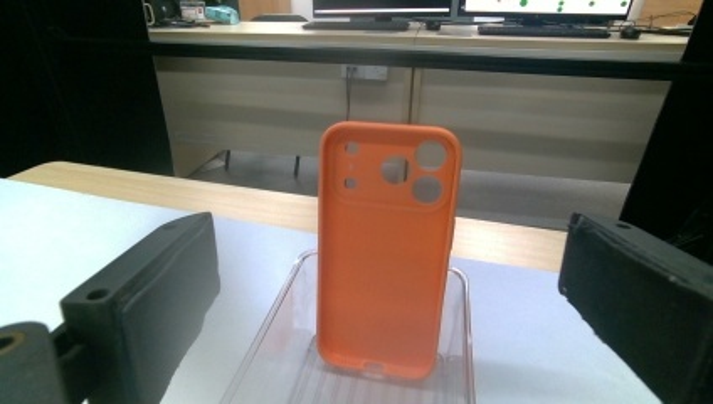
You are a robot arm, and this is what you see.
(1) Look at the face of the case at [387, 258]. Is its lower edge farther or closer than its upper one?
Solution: farther
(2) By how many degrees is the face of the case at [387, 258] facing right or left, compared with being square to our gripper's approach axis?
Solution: 11° left
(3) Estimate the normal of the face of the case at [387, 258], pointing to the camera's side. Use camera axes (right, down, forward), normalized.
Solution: (-0.18, 0.25, -0.95)
